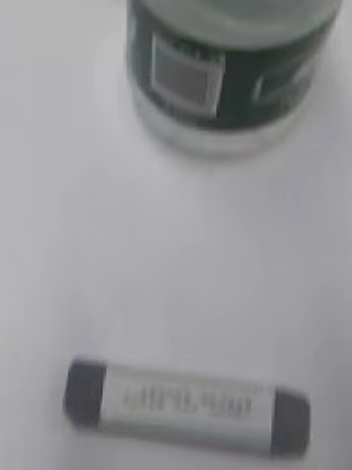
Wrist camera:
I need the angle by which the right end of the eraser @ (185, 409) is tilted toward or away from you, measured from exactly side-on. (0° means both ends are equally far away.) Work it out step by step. Ends: right (309, 426); left (64, 393)
Axis, left to right (right, down, forward): (0.99, 0.11, 0.00)
Result: 2 deg away from me
